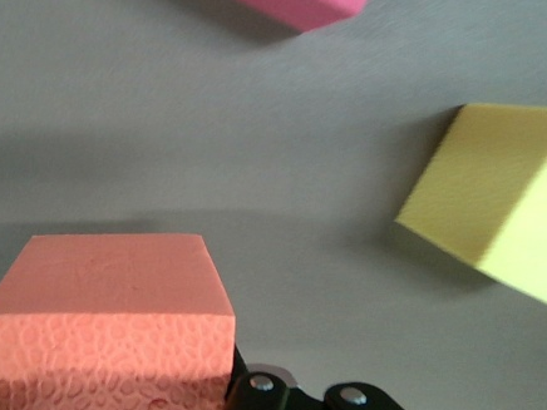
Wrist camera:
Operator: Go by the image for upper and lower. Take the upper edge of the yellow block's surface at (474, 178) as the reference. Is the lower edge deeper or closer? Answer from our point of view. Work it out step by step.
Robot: Normal (right, down, forward): (-0.85, -0.43, -0.30)
Result: closer
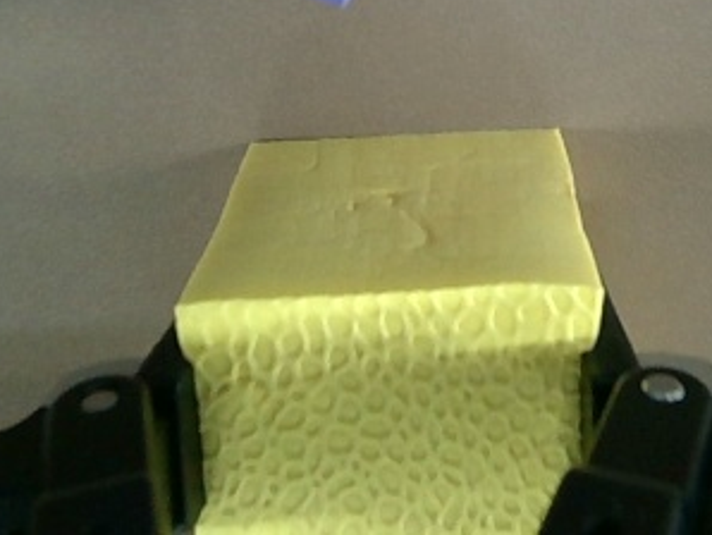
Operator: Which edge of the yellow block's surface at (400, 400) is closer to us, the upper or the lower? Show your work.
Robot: Normal (right, down, forward): (-0.06, 0.40, -0.91)
Result: upper
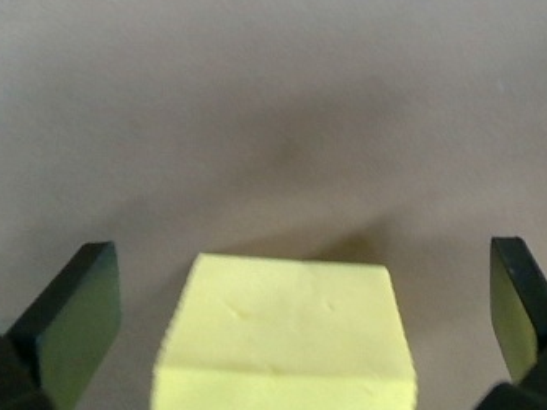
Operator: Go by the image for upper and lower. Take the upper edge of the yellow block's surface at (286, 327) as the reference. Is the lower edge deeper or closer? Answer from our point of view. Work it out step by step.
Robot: Normal (right, down, forward): (0.06, -0.92, -0.39)
Result: closer
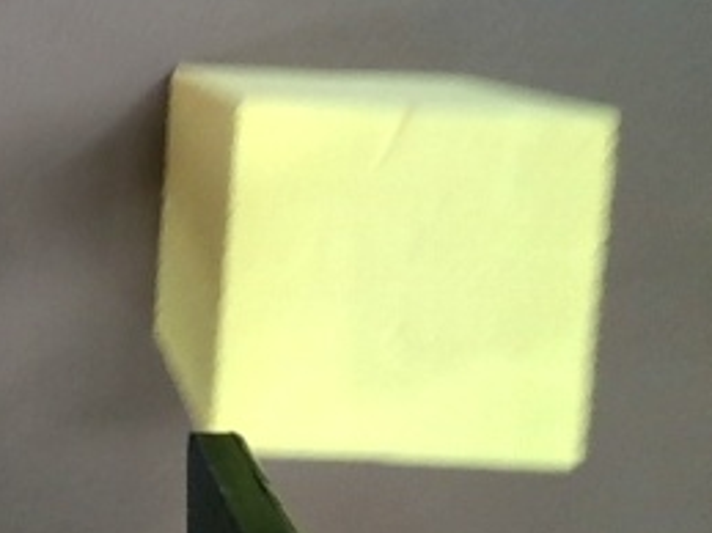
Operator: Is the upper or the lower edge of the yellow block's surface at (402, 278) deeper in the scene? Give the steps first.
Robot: Normal (right, down, forward): (0.30, 0.28, -0.91)
Result: lower
